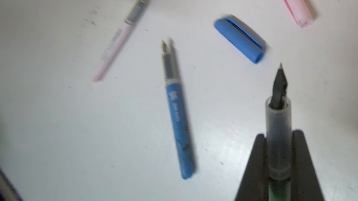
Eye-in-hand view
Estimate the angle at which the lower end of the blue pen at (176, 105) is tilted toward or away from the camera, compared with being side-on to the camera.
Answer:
11° toward
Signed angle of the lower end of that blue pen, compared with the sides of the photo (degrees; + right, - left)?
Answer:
10
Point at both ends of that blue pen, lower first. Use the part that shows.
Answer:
(189, 177) and (165, 40)
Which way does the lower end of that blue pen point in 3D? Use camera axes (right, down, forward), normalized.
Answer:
(0.23, 0.95, -0.20)
